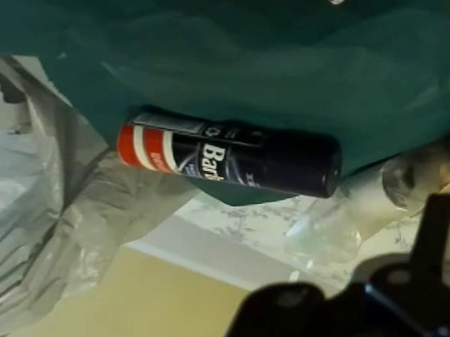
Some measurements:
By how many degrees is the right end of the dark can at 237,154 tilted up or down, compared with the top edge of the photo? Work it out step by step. Ends: right 340,172; left 118,134
Result: down by 10°
